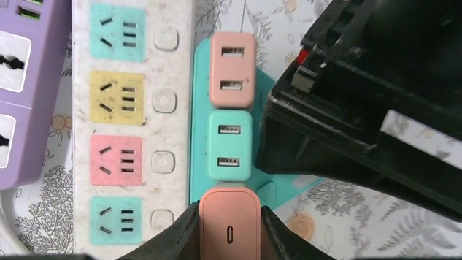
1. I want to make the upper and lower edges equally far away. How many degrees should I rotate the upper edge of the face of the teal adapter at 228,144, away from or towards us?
turn it 3° towards us
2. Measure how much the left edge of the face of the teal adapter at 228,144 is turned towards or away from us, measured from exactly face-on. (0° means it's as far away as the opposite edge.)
1° away from us
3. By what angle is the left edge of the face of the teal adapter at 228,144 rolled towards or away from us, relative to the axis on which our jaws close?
0°
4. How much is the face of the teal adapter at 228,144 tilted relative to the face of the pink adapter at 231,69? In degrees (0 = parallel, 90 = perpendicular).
4°
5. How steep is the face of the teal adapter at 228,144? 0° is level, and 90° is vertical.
11°
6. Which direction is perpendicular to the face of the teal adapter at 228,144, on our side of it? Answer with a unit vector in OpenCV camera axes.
x=-0.01, y=-0.10, z=-0.99
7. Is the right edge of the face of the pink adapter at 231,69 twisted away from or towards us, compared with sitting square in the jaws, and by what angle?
3° away from us
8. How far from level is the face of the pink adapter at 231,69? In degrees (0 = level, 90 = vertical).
9°
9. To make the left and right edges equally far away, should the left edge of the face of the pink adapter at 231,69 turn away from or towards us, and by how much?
turn it 2° away from us
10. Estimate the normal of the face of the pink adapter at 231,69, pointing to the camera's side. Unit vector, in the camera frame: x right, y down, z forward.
x=0.03, y=-0.05, z=-1.00
